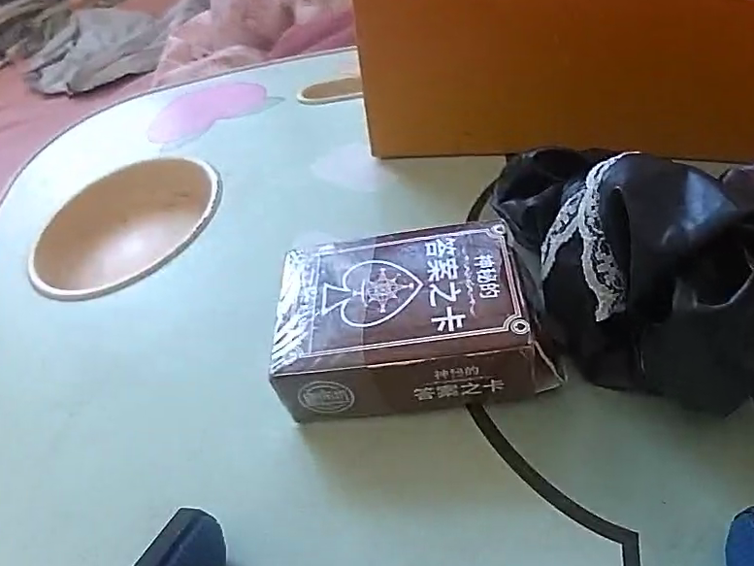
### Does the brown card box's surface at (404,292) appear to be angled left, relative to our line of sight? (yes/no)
yes

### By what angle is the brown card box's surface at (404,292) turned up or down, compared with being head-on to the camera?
43 deg up

